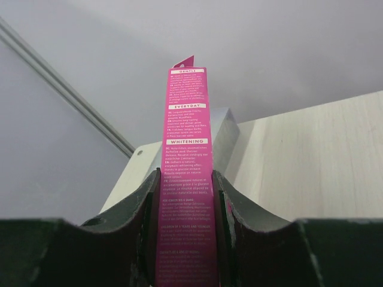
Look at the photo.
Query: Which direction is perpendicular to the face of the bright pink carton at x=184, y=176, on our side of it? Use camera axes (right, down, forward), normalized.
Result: (-0.08, -0.52, -0.85)
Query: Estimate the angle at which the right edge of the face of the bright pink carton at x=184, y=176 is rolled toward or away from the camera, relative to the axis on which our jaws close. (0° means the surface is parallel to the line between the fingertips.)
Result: 5 deg toward the camera
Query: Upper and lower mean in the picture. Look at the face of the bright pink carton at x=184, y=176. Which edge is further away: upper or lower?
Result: the upper edge
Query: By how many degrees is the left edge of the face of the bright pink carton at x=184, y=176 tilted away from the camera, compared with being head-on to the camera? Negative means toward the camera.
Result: 6
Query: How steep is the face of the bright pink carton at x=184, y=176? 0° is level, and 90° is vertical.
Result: 33 deg
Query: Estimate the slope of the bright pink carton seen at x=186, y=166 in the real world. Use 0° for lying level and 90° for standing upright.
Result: 16 deg
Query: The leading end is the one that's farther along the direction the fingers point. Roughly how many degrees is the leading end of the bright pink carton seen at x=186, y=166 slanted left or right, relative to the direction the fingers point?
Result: 1 deg right
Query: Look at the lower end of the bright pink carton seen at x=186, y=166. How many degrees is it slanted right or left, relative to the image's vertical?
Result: 1 deg left
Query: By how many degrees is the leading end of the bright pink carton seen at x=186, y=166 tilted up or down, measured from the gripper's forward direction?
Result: 9 deg up
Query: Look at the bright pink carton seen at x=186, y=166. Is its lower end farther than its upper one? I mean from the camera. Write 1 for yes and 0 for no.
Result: 0
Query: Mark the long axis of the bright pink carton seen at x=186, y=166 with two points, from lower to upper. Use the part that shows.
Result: x=183, y=286 and x=188, y=57
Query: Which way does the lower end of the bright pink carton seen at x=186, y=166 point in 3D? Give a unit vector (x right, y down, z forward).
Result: (0.00, 0.85, -0.52)
